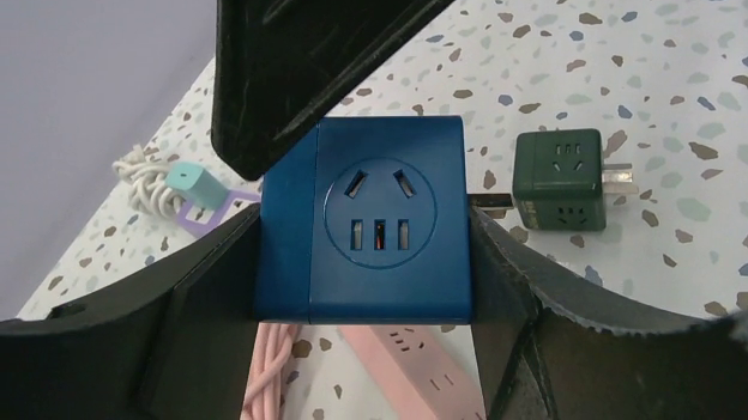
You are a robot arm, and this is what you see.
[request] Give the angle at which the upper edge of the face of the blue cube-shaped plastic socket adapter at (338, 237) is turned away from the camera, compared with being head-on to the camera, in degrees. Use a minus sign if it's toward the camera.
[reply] 9
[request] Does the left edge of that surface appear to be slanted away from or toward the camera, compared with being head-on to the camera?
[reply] Away from the camera
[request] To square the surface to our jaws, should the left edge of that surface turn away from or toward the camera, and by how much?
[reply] Turn it toward the camera by 4 deg
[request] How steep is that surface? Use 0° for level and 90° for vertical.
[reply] 27 deg
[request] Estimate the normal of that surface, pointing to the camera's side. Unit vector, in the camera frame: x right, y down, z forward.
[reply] x=-0.09, y=-0.20, z=-0.97
